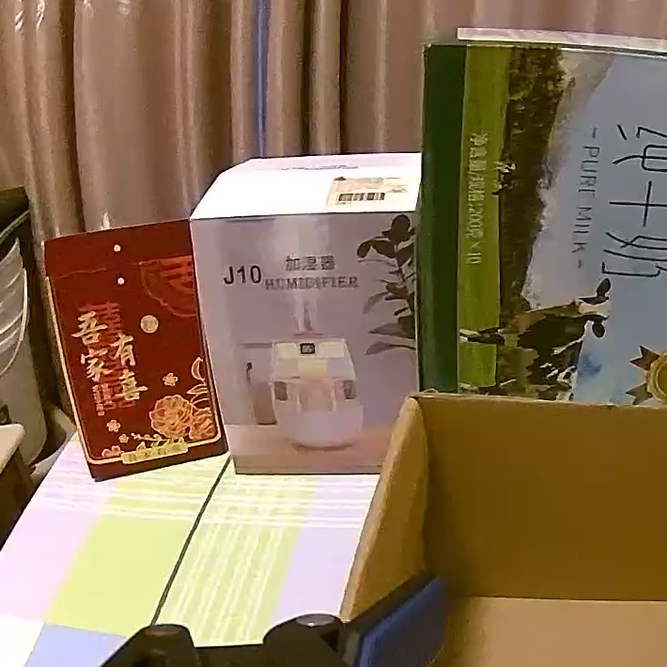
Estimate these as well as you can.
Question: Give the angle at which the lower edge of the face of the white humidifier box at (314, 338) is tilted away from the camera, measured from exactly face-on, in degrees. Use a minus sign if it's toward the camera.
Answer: 28

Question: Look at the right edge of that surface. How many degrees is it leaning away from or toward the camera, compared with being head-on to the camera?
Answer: 11° toward

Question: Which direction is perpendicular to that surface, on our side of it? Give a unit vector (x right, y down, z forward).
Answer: x=-0.15, y=0.46, z=-0.87

